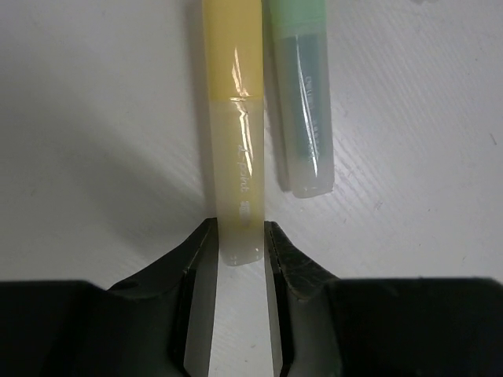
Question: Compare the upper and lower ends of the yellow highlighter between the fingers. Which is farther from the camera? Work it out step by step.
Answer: Ends: upper (231, 0); lower (243, 264)
Axis, lower to upper (right, down, forward): (-0.03, -0.95, -0.31)
Result: lower

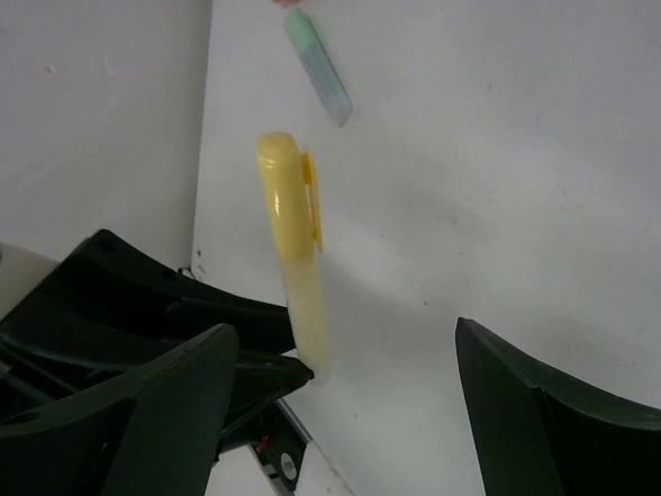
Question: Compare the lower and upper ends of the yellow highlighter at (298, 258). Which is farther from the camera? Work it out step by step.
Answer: Ends: upper (279, 132); lower (317, 381)
Axis, lower to upper (right, down, forward): (-0.08, -0.82, -0.57)
Result: lower

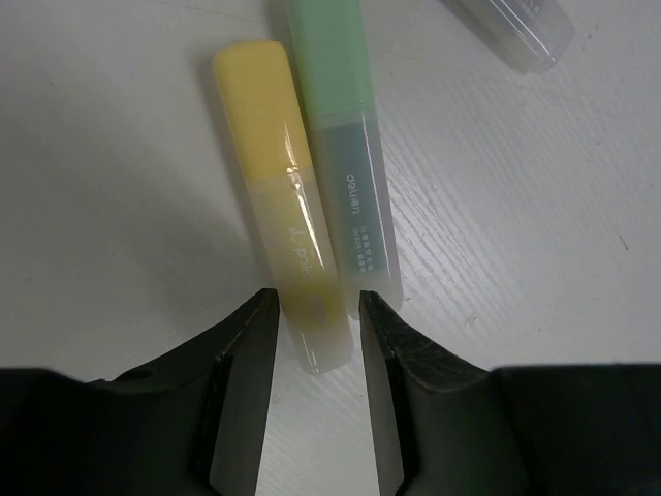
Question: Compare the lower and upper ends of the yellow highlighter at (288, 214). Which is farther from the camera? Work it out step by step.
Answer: Ends: upper (248, 42); lower (325, 371)
Axis, lower to upper (right, down, forward): (-0.20, -0.94, -0.28)
Result: lower

